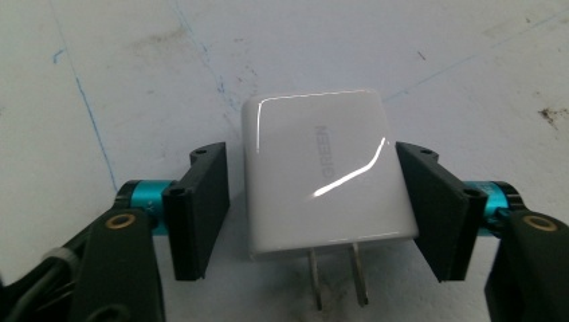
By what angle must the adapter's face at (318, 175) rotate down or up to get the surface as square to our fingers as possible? Turn it 40° down.
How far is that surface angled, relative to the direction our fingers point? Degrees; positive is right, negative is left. 3
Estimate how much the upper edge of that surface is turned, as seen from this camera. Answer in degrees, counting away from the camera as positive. 20
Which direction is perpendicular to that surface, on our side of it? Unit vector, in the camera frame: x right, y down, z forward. x=0.04, y=-0.38, z=-0.93
